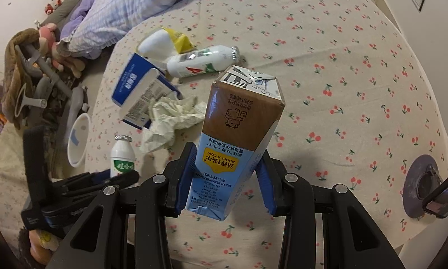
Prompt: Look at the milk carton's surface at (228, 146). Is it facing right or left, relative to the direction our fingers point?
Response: Left

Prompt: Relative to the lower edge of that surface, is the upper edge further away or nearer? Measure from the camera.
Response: Nearer

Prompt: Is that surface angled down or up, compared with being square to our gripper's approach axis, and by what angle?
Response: 4 degrees down

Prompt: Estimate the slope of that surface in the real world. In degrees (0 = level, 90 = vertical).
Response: 44 degrees

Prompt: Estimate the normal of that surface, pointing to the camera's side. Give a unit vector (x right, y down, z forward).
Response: x=-0.19, y=0.48, z=-0.86

